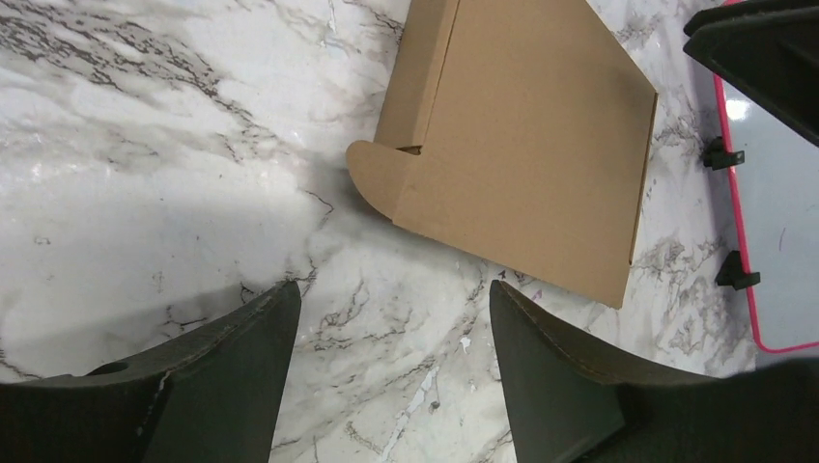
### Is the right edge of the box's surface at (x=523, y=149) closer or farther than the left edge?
Farther.

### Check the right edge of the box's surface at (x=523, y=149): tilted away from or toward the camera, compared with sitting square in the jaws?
Away.

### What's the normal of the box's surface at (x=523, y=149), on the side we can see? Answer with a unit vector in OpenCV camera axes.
x=0.62, y=0.05, z=-0.78

